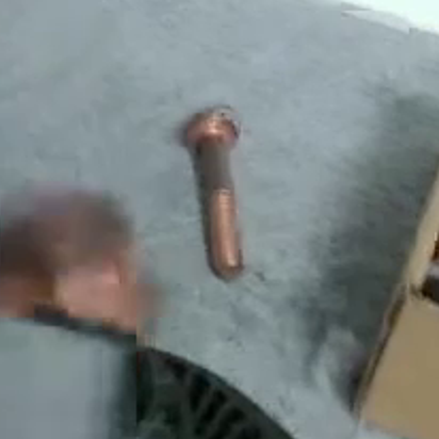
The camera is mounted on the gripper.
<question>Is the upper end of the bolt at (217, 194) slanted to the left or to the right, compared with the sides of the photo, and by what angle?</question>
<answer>8° to the left</answer>
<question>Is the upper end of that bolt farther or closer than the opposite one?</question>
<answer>farther</answer>
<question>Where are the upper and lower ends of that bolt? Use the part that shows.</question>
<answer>(205, 108) and (228, 280)</answer>
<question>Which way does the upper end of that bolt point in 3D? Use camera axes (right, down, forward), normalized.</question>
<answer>[-0.09, -0.67, 0.74]</answer>
